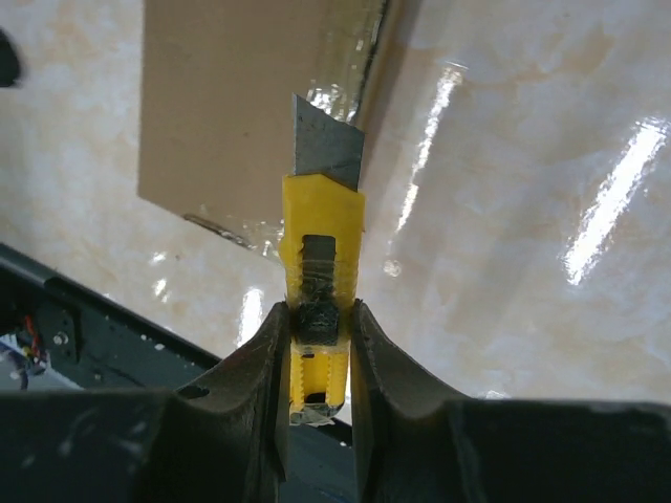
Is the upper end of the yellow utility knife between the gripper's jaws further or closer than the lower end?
closer
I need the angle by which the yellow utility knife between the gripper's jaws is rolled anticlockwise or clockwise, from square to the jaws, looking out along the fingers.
clockwise by 2°
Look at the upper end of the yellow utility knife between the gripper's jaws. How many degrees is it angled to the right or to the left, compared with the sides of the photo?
to the right by 2°
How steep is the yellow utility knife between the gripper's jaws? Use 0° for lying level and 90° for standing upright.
14°
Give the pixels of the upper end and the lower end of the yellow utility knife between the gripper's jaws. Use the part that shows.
[327, 97] and [315, 424]
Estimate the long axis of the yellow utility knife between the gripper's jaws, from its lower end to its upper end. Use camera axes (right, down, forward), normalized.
x=0.05, y=-0.78, z=-0.62
